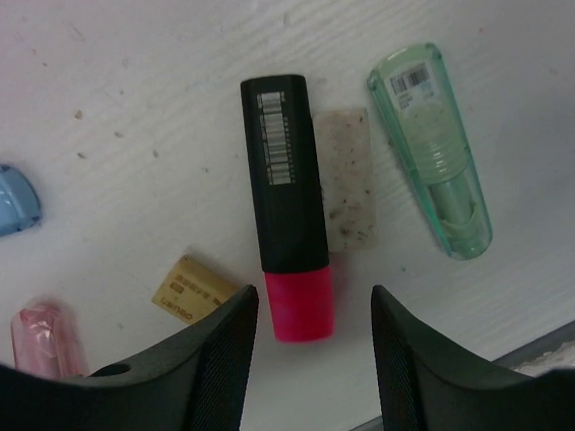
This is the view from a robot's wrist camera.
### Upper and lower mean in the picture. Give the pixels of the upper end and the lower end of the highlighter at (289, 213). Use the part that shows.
(266, 76) and (311, 341)

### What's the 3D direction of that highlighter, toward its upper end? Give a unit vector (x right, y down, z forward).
[-0.16, -0.98, -0.13]

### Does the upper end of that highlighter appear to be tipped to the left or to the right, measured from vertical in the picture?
left

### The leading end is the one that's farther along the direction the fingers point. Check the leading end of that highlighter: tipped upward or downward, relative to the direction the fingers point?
up

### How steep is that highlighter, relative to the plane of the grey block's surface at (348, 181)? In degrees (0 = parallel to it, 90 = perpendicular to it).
4 degrees

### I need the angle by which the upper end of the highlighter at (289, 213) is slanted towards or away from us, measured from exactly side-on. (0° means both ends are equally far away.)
towards by 8 degrees

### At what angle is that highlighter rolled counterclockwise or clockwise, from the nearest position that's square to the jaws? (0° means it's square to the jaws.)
CCW by 11 degrees

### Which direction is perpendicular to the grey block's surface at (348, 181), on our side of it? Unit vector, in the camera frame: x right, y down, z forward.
[-0.11, 0.22, -0.97]

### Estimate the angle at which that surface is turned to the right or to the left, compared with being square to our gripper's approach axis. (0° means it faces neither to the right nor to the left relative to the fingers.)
left by 1 degree

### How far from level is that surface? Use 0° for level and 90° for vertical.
1 degree

